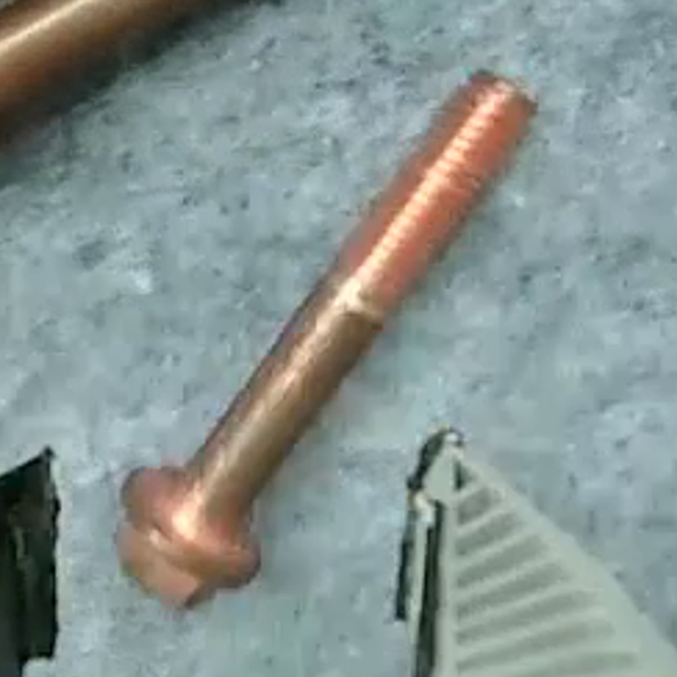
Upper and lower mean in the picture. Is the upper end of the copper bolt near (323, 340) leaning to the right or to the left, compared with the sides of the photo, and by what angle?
36 degrees right

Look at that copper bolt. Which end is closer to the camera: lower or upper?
upper

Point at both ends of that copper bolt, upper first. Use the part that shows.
(509, 81) and (146, 588)

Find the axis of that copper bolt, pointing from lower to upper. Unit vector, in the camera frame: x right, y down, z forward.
x=0.56, y=-0.79, z=-0.27

